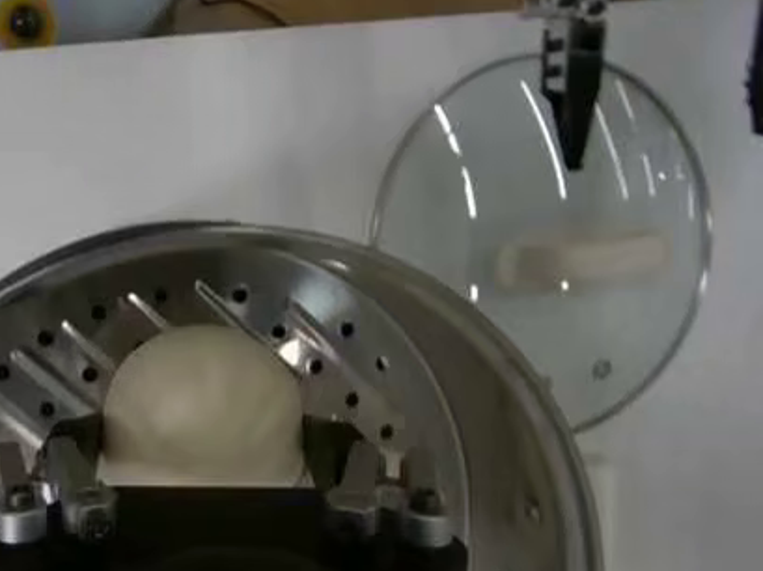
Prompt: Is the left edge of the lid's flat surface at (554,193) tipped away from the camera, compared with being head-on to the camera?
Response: No.

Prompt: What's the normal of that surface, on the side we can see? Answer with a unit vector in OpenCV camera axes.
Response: (0.48, 0.07, -0.87)

